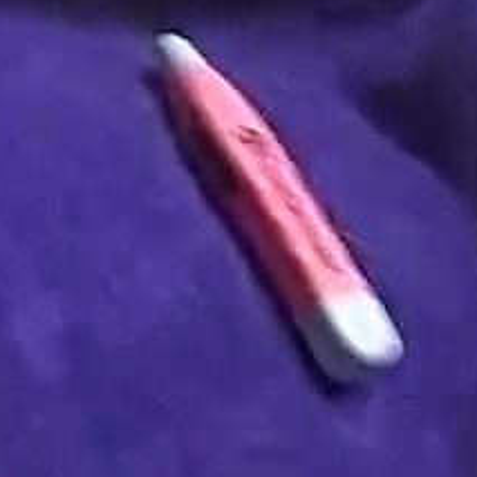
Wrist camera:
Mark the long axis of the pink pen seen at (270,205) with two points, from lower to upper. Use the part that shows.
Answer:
(373,378) and (159,36)
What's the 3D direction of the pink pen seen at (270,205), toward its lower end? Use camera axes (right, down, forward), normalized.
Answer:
x=0.49, y=0.78, z=-0.39
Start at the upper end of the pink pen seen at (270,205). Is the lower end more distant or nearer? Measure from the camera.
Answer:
nearer
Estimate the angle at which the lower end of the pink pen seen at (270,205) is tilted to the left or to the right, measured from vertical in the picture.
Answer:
32° to the right
